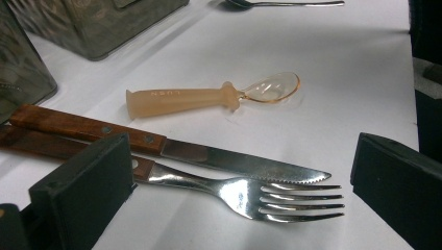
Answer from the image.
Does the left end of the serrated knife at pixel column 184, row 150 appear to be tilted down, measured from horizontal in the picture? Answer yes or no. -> No
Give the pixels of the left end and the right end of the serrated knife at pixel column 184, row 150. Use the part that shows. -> column 12, row 110 and column 329, row 183
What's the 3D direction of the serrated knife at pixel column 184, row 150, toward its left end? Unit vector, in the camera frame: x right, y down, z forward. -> (-0.97, -0.23, -0.02)
